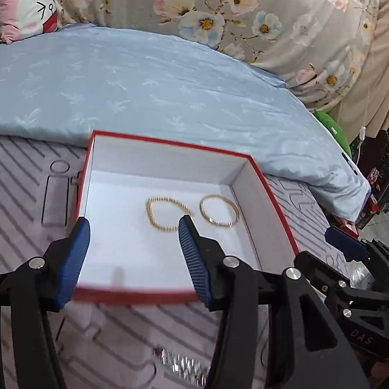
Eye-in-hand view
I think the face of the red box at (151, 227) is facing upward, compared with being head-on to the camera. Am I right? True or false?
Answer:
True
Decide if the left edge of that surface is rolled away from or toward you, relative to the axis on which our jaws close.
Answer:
Toward
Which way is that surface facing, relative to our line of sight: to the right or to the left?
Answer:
Right
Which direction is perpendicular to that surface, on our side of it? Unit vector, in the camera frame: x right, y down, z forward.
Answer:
x=0.39, y=-0.63, z=-0.68
